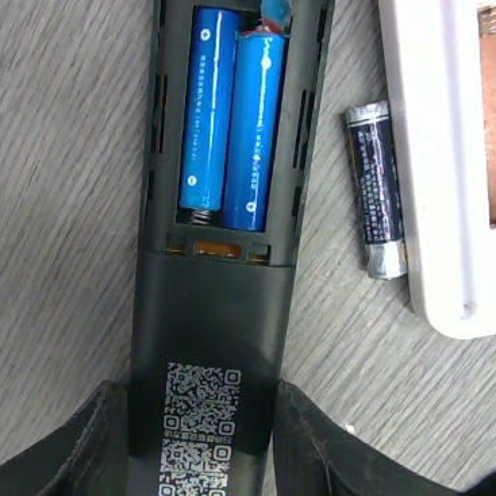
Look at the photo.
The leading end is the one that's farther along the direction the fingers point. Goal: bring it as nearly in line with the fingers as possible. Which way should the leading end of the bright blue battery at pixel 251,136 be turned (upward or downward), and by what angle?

turn it down by 54°

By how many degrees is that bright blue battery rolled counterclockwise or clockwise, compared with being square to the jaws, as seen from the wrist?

CW by 8°

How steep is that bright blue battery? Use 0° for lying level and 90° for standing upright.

3°

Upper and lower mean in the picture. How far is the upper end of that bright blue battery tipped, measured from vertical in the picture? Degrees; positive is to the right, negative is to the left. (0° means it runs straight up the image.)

7

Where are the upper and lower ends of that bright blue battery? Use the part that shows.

264,31 and 240,230

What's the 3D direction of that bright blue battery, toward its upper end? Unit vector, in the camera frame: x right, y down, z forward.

x=0.12, y=-0.99, z=-0.10

